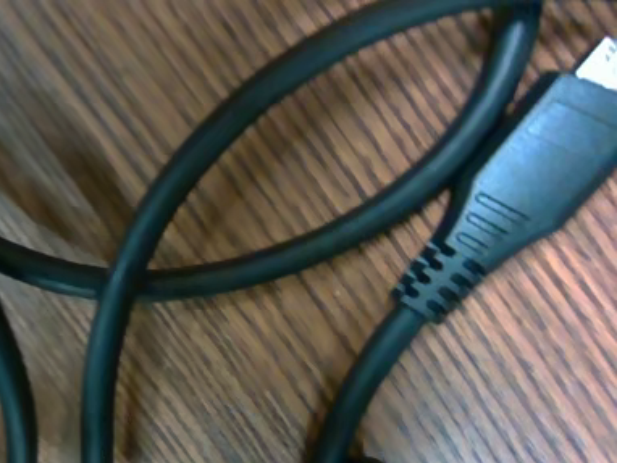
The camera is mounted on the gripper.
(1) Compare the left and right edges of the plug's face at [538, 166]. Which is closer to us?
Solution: Left
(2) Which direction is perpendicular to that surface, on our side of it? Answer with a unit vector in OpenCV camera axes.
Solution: [0.09, 0.10, -0.99]
